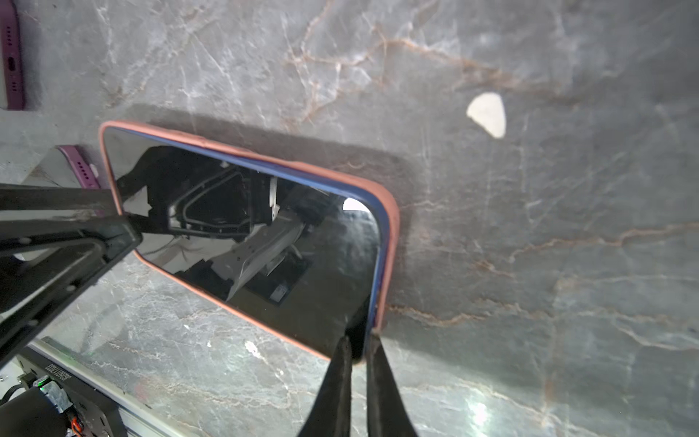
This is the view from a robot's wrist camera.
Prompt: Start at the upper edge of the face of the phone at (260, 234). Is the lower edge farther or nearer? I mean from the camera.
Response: Farther

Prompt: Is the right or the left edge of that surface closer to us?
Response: Right

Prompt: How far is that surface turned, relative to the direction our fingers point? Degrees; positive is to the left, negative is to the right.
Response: 21

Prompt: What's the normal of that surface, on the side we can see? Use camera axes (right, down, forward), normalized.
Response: [-0.38, 0.34, -0.86]

